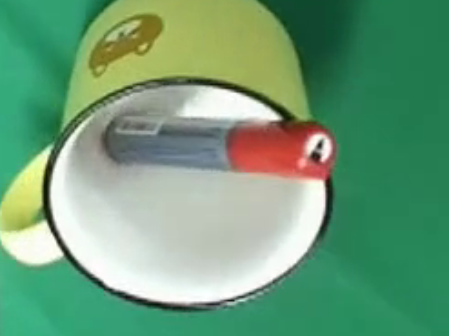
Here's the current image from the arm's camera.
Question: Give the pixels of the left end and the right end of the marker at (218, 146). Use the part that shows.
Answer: (102, 140) and (335, 152)

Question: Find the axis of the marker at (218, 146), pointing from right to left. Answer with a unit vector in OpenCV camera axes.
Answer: (-0.63, -0.05, 0.78)

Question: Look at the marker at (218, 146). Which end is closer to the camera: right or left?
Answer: right

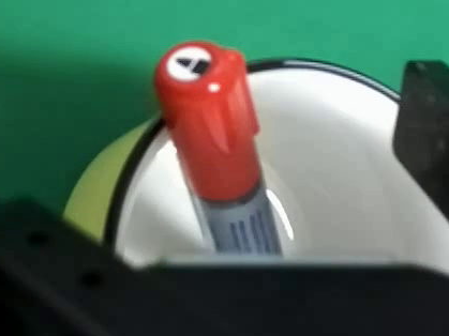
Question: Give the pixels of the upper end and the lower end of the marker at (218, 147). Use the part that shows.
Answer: (194, 40) and (244, 260)

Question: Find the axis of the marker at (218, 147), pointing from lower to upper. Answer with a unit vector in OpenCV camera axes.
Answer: (-0.14, -0.69, -0.71)

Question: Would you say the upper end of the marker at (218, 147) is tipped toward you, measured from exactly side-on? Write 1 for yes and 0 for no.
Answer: 1

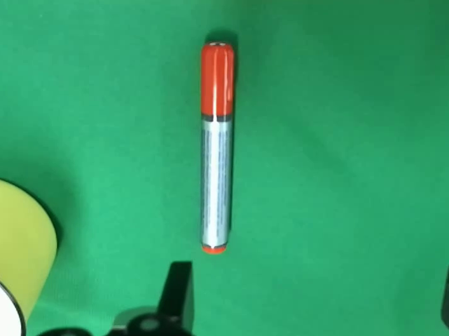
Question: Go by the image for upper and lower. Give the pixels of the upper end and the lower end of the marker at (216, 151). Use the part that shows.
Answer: (218, 42) and (215, 253)

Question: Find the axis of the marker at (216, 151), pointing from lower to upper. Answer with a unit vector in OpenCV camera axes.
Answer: (0.03, -0.88, -0.47)

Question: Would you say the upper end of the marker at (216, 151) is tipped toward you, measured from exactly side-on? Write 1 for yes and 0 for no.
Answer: 1

